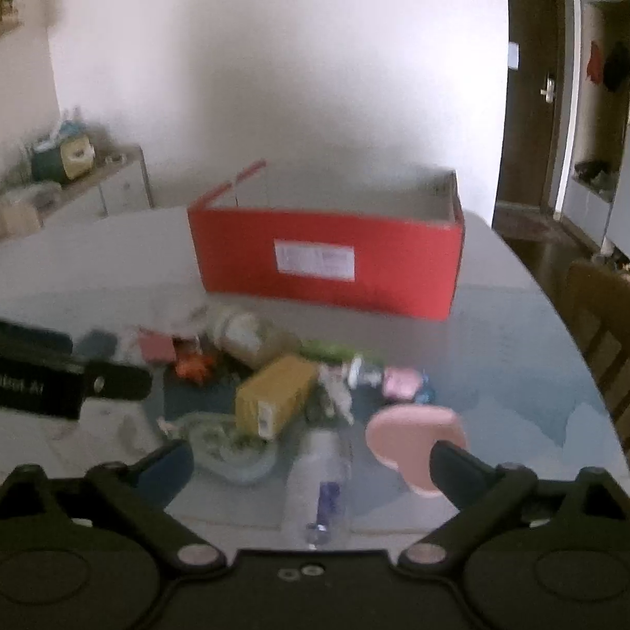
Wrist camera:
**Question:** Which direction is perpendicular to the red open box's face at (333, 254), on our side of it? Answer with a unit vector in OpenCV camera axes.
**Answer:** [-0.27, 0.63, -0.73]

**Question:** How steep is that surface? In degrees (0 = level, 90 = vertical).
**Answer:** 85°

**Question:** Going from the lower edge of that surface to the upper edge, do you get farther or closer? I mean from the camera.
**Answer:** closer

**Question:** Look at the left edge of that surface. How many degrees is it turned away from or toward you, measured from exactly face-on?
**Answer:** away by 16°

